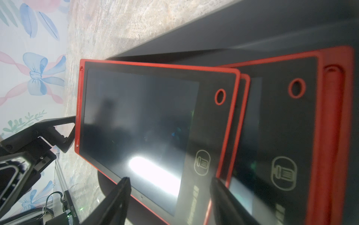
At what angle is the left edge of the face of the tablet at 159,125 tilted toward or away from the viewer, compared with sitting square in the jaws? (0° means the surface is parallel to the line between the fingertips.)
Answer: 31° away from the viewer
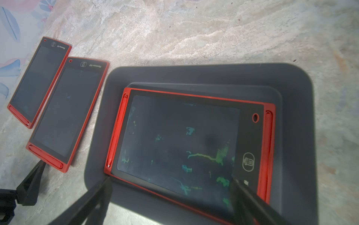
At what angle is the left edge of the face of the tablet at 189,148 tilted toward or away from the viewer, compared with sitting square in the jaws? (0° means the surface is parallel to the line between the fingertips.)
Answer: 17° away from the viewer
